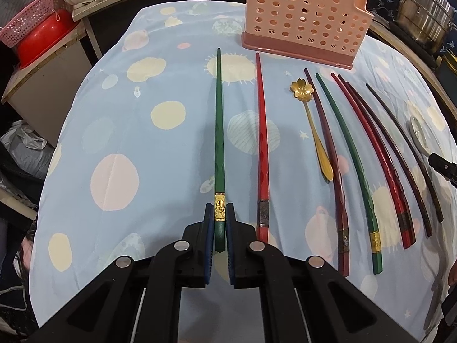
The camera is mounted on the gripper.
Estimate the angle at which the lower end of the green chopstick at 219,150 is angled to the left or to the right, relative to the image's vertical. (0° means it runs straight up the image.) 0 deg
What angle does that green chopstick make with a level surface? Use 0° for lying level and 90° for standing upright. 3 deg
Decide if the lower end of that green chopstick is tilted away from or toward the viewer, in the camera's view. toward the viewer
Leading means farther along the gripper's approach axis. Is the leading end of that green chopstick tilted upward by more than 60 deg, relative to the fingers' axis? no
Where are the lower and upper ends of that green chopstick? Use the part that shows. 220,251 and 218,48
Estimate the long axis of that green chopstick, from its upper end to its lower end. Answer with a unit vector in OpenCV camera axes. [0.03, 0.89, -0.46]
